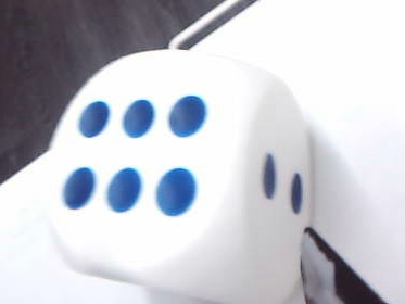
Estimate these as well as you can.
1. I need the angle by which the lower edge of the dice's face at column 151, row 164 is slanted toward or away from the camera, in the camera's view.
toward by 18°
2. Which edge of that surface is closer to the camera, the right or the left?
right
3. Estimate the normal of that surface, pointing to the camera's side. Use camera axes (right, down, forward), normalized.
[-0.39, -0.28, -0.88]
